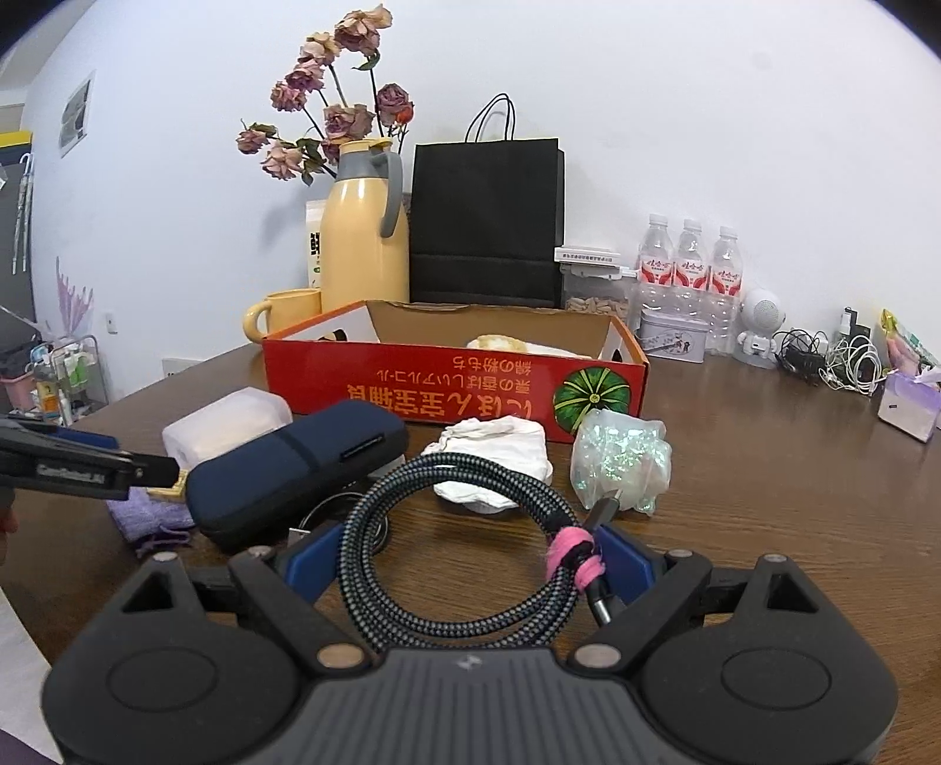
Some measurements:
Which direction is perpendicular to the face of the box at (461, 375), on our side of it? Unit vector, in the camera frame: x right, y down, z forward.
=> (-0.20, 0.36, -0.91)
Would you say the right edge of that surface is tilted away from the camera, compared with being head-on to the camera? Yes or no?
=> No.
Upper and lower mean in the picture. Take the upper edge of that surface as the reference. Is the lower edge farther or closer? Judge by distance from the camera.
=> Farther.
